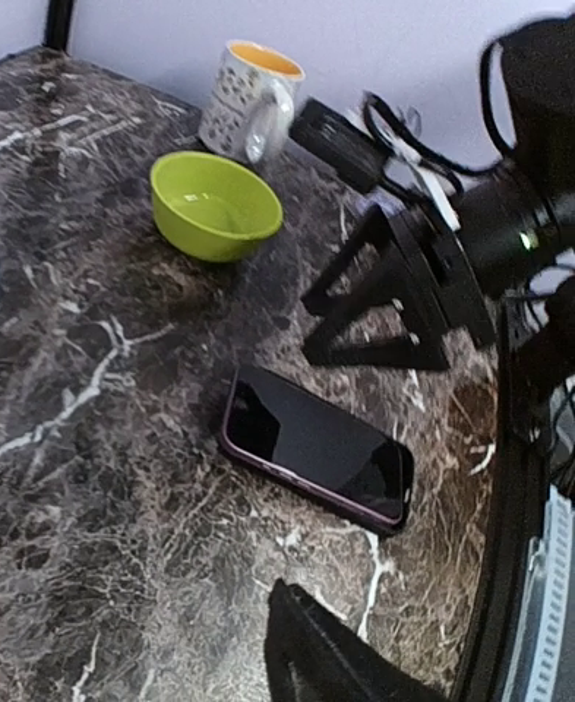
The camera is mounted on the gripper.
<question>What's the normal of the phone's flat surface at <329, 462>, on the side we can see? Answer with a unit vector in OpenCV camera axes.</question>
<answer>(0.47, -0.55, -0.69)</answer>
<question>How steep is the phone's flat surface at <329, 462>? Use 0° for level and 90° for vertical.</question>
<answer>2 deg</answer>
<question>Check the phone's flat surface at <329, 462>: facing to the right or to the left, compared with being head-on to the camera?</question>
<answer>right</answer>
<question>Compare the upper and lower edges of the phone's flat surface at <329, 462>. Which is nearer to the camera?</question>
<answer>lower</answer>
